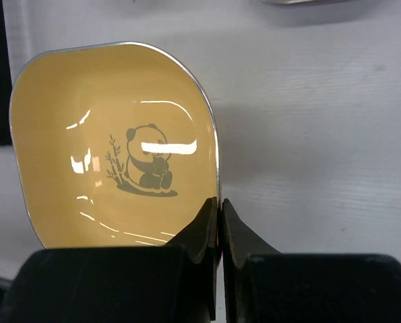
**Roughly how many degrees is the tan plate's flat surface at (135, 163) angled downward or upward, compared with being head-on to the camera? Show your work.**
Normal (right, down, forward): x=-0.32, y=0.17, z=-0.93
Result: Downward by 12 degrees.

